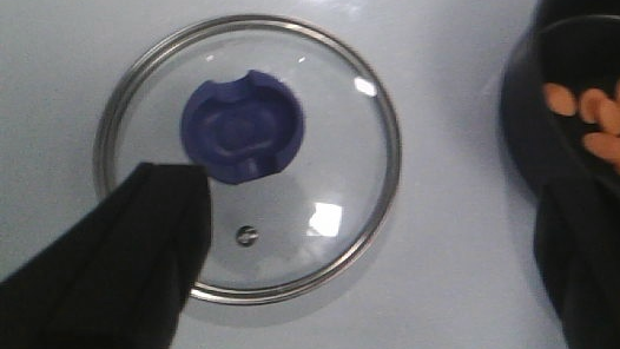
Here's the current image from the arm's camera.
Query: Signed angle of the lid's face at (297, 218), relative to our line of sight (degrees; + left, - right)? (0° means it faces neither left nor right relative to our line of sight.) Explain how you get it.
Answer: Normal (right, down, forward): (-0.03, -0.20, -0.98)
Result: 3
